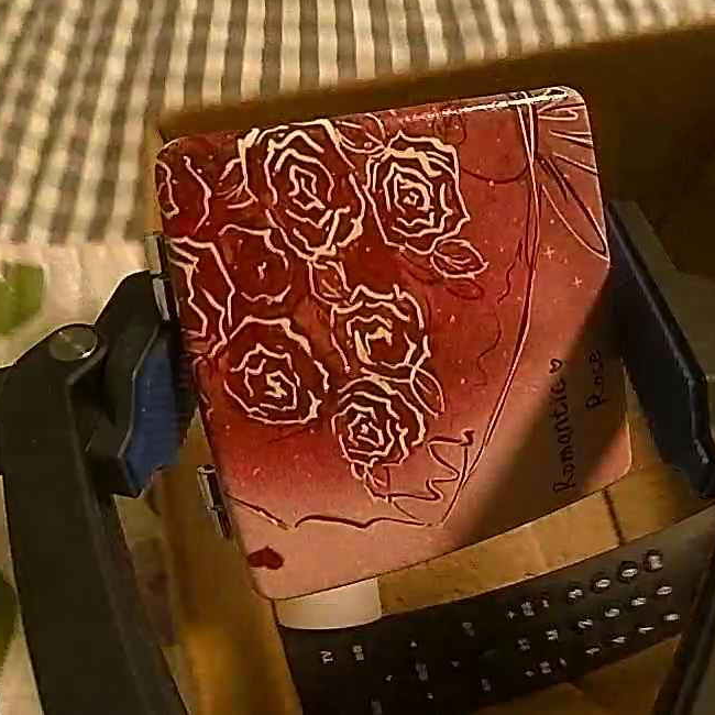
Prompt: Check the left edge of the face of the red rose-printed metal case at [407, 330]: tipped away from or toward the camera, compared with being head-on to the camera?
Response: toward

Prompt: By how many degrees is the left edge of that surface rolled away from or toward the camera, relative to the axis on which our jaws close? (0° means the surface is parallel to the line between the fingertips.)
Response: 18 degrees toward

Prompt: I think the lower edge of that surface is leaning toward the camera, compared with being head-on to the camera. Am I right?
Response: no

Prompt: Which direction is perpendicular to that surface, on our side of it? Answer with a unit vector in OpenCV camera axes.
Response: (0.25, 0.24, -0.94)

